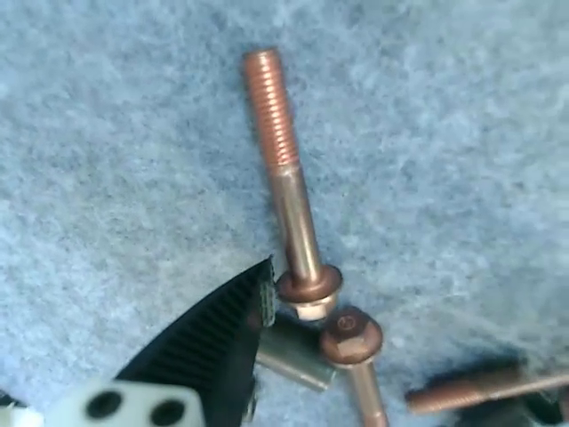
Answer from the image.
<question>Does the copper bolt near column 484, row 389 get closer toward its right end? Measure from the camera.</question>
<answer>yes</answer>
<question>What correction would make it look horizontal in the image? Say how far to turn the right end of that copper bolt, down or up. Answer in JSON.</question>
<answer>{"turn": "down", "degrees": 10}</answer>
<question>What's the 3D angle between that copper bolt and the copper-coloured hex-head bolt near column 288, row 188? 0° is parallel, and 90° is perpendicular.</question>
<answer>65 deg</answer>
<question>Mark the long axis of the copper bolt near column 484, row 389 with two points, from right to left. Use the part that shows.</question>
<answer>column 568, row 373 and column 406, row 403</answer>
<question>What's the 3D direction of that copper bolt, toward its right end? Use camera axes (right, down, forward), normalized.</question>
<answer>(0.74, -0.41, -0.54)</answer>
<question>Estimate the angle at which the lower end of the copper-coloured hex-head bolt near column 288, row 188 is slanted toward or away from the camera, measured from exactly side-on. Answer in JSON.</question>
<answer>{"direction": "away", "degrees": 22}</answer>
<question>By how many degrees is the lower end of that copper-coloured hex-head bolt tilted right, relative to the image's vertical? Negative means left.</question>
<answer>12</answer>
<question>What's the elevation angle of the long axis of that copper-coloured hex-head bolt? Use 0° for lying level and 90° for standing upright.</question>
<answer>4 deg</answer>
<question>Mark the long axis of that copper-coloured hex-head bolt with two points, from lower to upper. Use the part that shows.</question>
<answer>column 316, row 319 and column 259, row 50</answer>
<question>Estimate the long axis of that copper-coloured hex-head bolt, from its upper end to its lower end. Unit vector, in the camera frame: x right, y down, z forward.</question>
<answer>(0.20, 0.90, 0.39)</answer>
